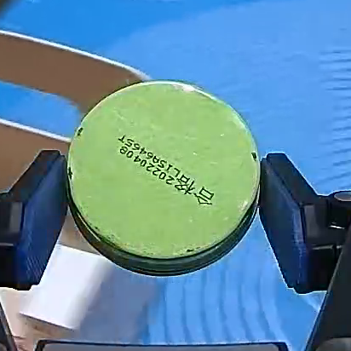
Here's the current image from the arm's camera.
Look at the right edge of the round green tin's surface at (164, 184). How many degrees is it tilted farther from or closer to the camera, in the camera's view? closer by 1 degree
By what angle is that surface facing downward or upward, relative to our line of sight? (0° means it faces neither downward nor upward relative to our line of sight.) up by 24 degrees
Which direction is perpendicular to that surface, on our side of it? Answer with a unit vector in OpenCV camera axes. x=0.00, y=-0.42, z=-0.91
